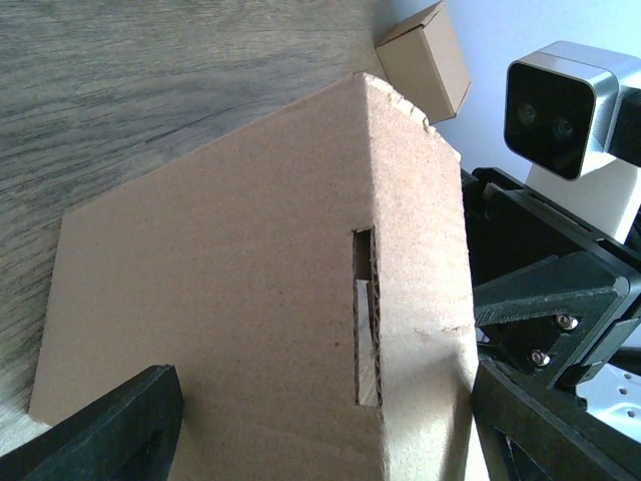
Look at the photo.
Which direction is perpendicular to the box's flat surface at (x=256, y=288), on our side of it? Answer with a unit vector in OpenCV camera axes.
x=-0.64, y=-0.15, z=-0.75
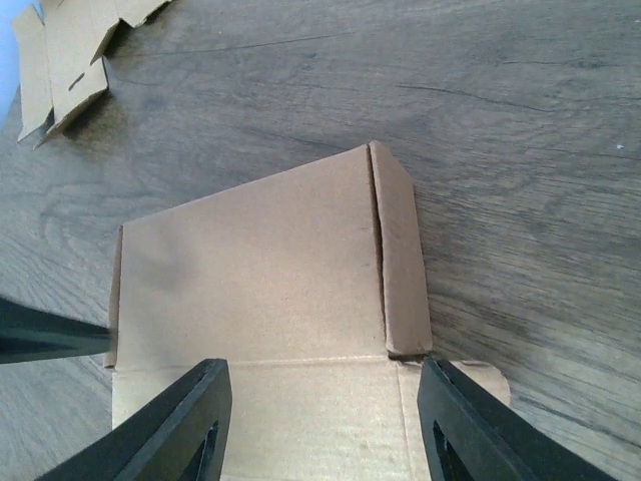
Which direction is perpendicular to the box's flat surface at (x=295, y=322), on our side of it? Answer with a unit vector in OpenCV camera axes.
x=-0.48, y=-0.19, z=-0.86
